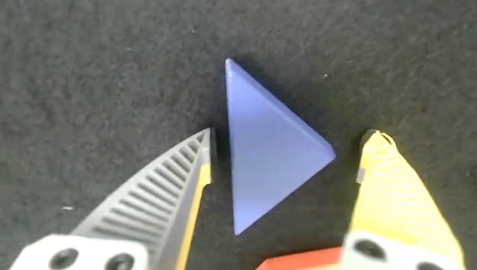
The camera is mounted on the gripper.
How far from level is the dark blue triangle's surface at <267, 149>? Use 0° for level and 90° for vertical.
1°.
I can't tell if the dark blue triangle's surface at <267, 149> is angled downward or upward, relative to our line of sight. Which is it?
Down.
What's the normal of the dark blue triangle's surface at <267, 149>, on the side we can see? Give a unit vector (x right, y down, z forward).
(0.03, 0.55, -0.83)
